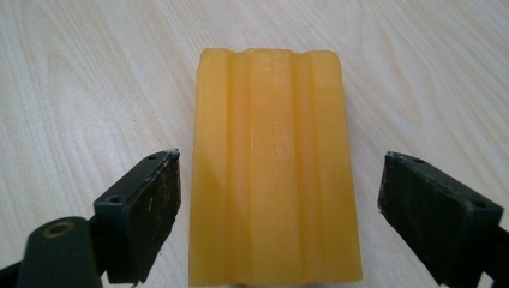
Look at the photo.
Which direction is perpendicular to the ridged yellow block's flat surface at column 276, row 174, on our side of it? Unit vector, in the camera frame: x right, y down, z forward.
(0.04, -0.21, -0.98)
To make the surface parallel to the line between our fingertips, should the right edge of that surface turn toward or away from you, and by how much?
Turn it 2 degrees toward me
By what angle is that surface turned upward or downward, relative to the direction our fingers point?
30 degrees upward
